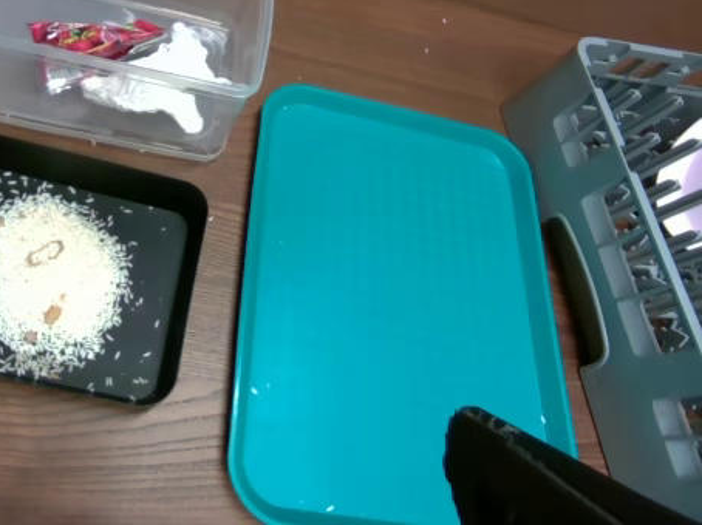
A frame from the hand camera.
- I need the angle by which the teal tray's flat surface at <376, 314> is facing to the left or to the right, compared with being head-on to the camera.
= right by 30°
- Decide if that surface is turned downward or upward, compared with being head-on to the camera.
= up
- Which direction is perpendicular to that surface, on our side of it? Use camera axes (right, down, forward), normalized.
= [0.44, -0.36, -0.82]
